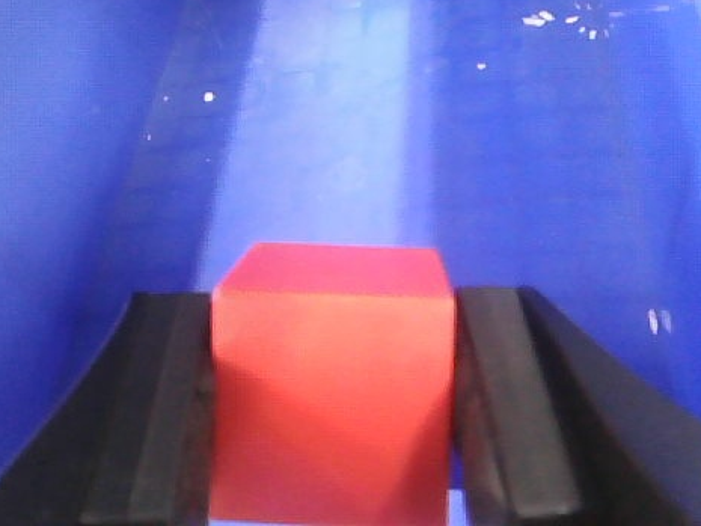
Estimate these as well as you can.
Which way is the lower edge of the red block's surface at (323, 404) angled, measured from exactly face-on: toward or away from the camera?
Away
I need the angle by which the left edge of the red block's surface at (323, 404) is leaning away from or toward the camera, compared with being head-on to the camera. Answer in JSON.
{"direction": "away", "degrees": 2}
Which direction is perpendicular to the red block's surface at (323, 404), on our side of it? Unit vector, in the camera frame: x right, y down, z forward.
x=0.01, y=0.22, z=-0.97
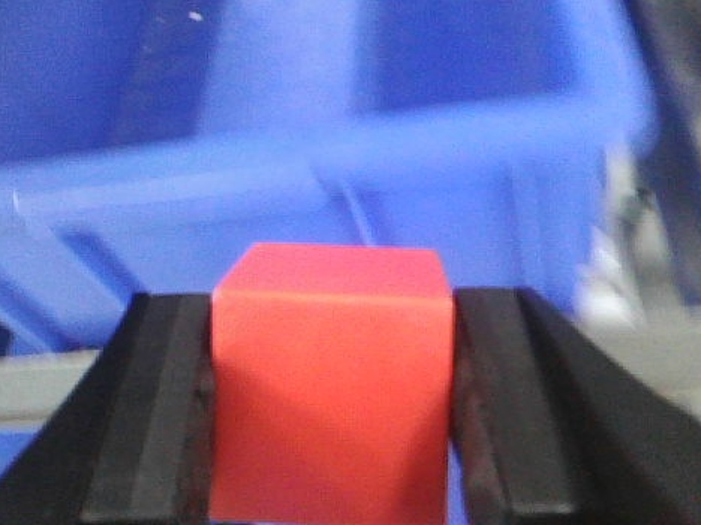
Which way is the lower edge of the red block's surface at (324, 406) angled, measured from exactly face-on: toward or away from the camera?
Away
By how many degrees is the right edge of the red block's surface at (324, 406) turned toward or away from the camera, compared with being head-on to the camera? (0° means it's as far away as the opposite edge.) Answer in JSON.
{"direction": "toward", "degrees": 2}
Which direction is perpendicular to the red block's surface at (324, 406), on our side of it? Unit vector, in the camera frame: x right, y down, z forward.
x=0.01, y=0.35, z=-0.94
